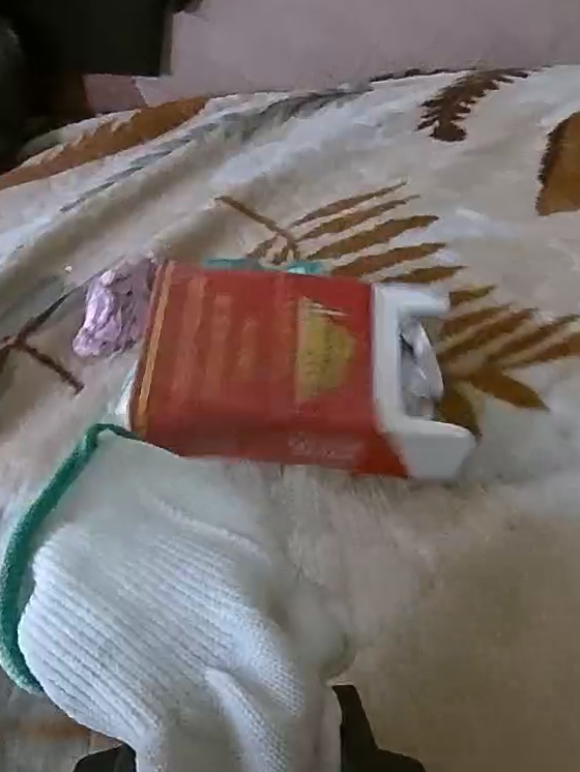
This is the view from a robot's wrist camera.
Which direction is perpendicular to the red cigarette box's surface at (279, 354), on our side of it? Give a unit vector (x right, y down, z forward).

[0.01, -0.51, -0.86]

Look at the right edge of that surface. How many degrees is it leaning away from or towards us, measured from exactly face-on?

0°

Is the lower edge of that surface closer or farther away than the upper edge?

closer

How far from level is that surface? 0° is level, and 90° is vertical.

19°

